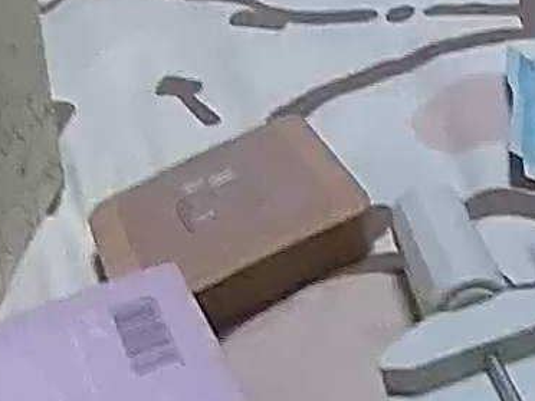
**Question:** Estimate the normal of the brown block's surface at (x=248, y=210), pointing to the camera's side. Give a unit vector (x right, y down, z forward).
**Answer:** [-0.20, -0.81, -0.56]

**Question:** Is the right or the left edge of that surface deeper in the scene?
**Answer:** left

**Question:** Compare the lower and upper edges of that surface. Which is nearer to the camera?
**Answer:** lower

